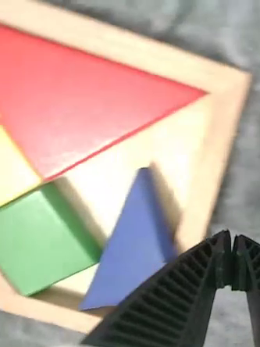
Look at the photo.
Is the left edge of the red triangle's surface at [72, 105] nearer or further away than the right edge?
further away
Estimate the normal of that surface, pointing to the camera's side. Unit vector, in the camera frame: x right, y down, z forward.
x=-0.33, y=0.21, z=-0.92
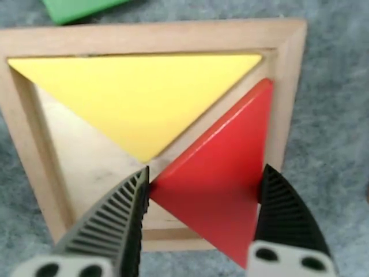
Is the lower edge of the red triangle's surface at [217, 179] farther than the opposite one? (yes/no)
yes
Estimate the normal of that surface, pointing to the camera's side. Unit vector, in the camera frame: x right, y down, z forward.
x=0.05, y=0.40, z=-0.91
